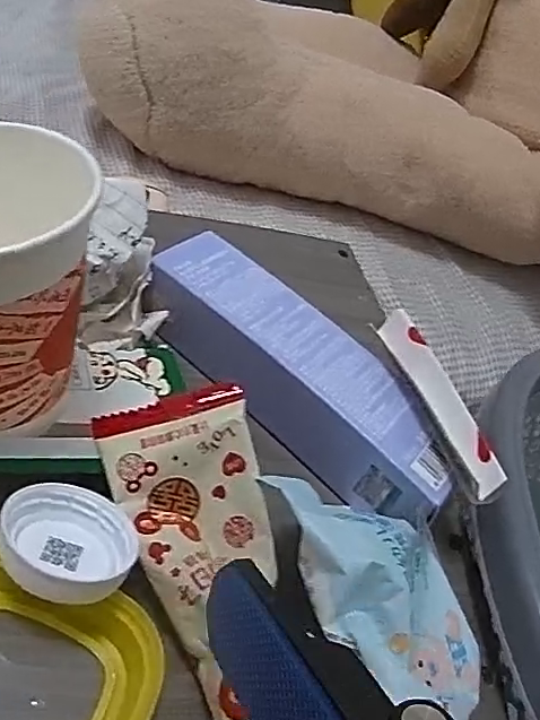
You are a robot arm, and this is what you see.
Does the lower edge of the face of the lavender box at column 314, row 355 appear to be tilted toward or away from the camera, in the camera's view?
Toward the camera.
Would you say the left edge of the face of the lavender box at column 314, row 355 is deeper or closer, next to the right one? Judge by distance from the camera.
Closer.
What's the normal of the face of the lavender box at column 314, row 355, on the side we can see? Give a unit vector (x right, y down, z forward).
[0.35, -0.69, -0.63]
